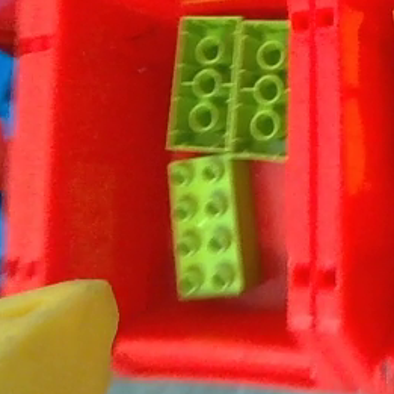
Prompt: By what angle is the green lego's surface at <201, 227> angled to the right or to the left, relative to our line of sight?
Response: 28 degrees to the left

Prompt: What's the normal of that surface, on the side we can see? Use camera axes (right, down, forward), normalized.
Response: x=-0.48, y=0.06, z=-0.87

